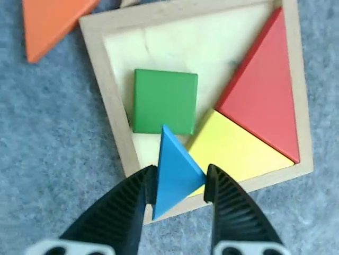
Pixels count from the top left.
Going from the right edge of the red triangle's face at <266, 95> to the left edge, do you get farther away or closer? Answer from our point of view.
closer
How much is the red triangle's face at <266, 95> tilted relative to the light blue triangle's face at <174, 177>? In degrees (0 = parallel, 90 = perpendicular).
15 degrees
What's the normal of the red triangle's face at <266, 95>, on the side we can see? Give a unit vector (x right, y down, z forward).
x=0.21, y=0.16, z=-0.96
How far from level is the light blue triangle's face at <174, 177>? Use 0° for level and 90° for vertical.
13 degrees
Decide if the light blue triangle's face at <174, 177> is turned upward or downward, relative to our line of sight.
downward
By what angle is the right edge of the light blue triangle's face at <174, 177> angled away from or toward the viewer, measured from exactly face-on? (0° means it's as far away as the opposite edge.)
1 degree toward the viewer
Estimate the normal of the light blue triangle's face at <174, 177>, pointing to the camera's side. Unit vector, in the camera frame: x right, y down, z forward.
x=-0.03, y=0.25, z=-0.97
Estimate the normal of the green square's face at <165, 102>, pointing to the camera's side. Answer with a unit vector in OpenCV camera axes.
x=0.16, y=0.17, z=-0.97
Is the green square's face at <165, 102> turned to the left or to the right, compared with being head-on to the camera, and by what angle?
8 degrees to the right
